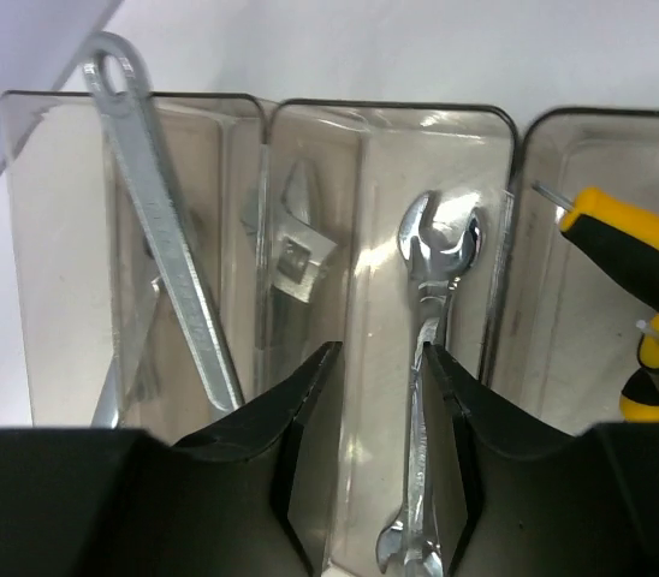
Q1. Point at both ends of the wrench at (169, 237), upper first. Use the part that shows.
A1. (98, 33) and (231, 410)

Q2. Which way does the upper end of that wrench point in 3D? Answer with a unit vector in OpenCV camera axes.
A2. x=-0.19, y=-0.90, z=-0.40

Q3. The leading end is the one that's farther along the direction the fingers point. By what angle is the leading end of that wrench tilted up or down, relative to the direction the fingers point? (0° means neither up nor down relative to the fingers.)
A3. 66 degrees up.

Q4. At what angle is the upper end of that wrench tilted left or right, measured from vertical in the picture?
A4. 19 degrees left.

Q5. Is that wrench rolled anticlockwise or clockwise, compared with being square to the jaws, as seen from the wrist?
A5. Anticlockwise.

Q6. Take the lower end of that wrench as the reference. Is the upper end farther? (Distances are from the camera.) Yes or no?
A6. No.

